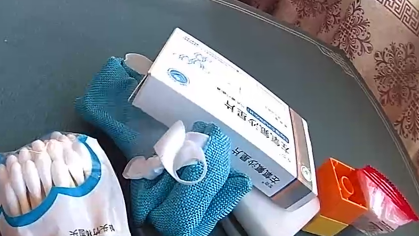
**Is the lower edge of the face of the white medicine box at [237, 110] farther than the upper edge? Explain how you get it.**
Normal (right, down, forward): [0.55, -0.65, -0.53]
Result: No

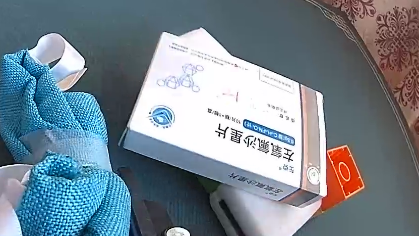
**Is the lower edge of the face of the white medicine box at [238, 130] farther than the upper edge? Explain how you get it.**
Normal (right, down, forward): [0.39, -0.47, -0.79]
Result: No

